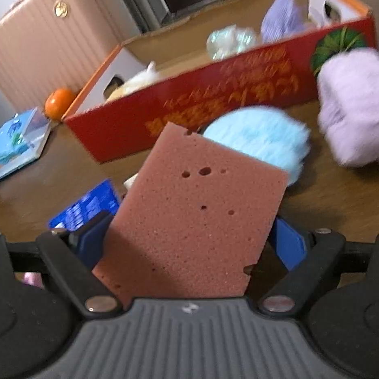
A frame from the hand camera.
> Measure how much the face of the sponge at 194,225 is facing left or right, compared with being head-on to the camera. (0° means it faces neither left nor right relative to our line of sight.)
right by 3 degrees
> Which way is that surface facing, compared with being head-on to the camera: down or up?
up
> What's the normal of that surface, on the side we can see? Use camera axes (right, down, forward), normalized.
(0.03, -0.27, -0.96)
